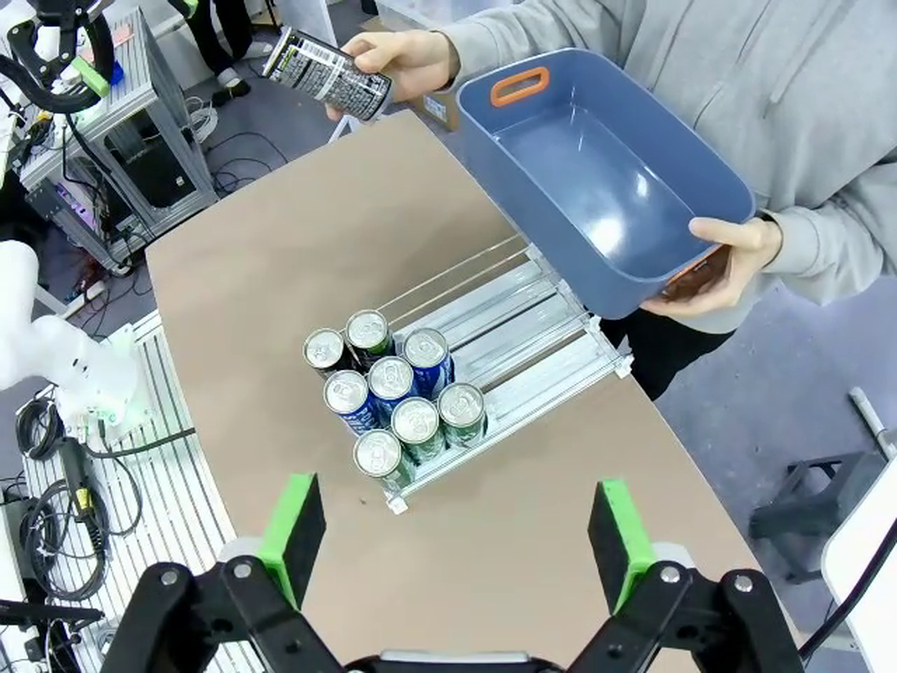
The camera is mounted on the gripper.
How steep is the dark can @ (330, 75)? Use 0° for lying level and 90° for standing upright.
46 degrees
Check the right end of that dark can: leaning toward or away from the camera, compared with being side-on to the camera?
away from the camera
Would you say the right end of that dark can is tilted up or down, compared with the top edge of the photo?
down
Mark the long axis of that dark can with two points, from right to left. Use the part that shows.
(386, 106) and (273, 46)
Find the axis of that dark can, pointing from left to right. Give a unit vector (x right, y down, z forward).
x=0.75, y=0.27, z=0.61
